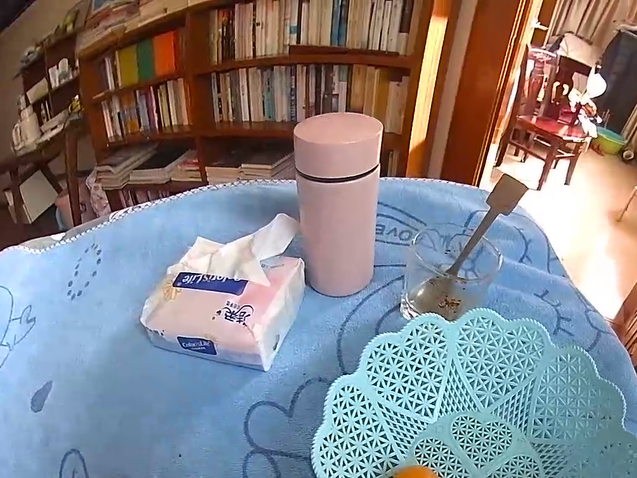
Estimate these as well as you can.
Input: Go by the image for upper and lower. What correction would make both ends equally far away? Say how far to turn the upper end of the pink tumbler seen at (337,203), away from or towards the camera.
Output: turn it away from the camera by 37 degrees
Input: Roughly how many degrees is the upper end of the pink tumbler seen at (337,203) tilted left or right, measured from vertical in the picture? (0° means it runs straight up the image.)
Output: 0 degrees
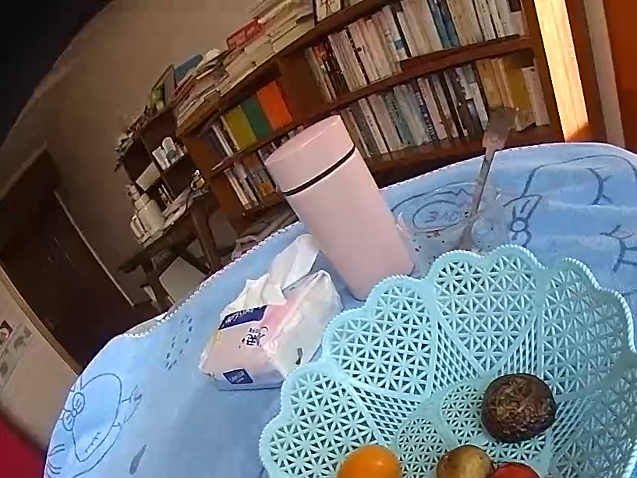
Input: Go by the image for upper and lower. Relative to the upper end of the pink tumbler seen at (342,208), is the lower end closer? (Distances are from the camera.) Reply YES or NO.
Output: NO
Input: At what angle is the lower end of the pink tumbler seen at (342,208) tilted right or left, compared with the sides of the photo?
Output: right by 31 degrees
